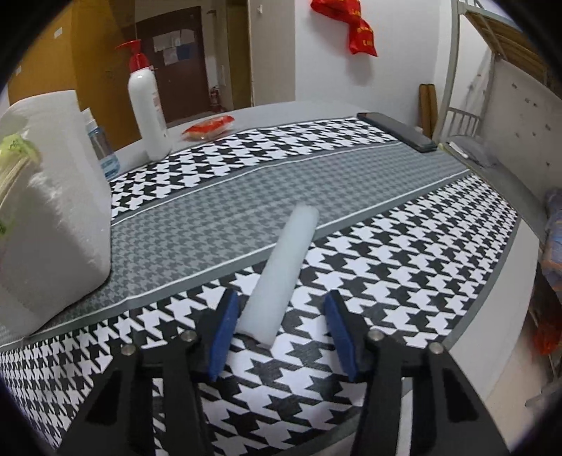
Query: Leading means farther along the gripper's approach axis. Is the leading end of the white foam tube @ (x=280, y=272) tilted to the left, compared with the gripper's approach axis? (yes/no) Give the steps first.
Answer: Ends: upper (x=308, y=204); lower (x=252, y=339)
Axis, lower to upper (right, down, forward): [0.34, -0.70, 0.63]
Fingers: [0.00, -0.21, 0.98]
Result: No.
